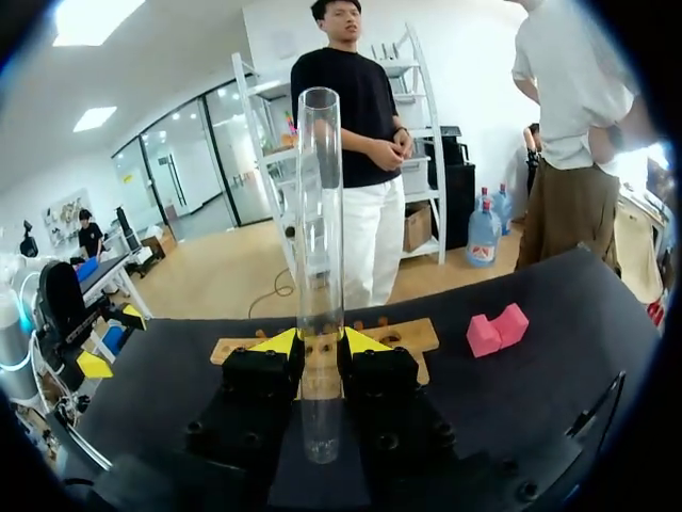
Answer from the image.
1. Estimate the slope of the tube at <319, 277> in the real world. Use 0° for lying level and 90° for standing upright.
53°
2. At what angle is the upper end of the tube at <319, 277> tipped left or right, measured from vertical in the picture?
Left by 1°
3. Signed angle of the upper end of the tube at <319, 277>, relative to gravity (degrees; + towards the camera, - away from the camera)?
-34
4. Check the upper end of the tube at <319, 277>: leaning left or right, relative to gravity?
Right
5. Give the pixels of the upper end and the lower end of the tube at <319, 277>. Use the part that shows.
<318, 87> and <325, 463>
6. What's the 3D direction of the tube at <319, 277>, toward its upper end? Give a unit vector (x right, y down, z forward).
x=-0.03, y=-1.00, z=0.09
